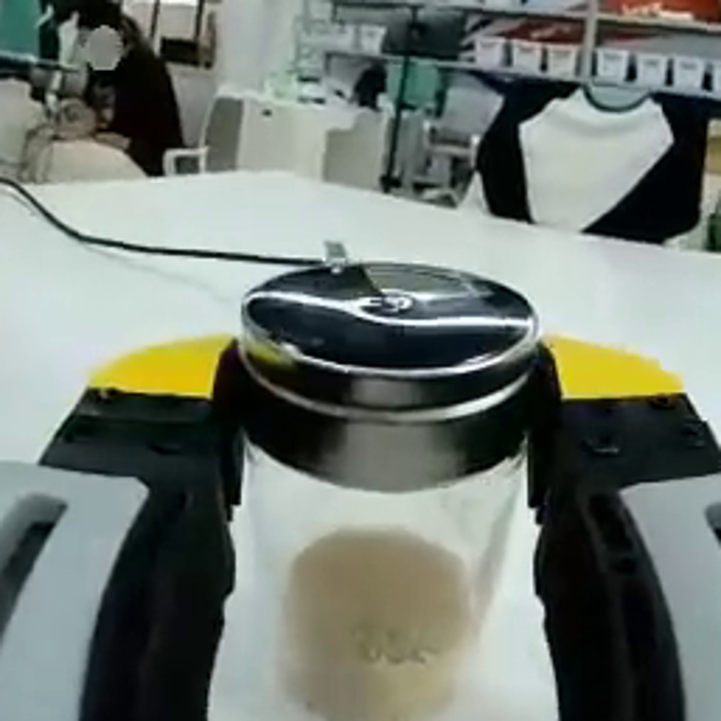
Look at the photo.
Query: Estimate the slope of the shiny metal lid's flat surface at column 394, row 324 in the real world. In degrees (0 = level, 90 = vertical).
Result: 8°
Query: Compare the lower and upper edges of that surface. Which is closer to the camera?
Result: lower
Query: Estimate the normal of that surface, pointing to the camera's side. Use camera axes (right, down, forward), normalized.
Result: x=0.07, y=-0.83, z=-0.56
